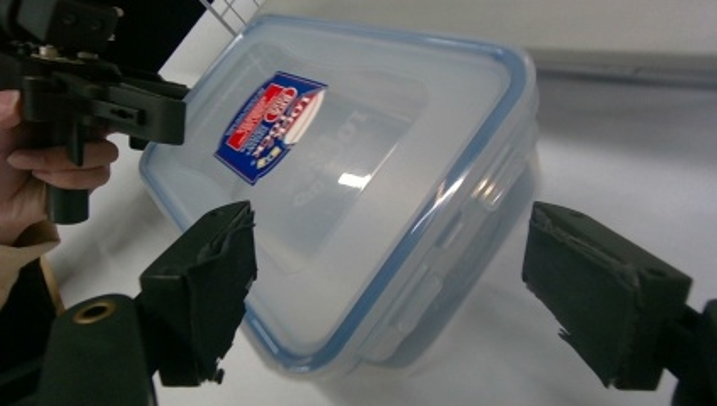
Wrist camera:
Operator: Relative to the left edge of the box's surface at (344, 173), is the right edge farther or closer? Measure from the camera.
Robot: Closer.
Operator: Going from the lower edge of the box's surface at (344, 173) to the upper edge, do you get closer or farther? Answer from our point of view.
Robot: Farther.
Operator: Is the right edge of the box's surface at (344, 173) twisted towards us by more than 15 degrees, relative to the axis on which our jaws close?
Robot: Yes.
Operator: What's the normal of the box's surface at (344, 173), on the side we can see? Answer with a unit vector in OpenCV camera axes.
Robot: x=-0.48, y=-0.42, z=-0.77
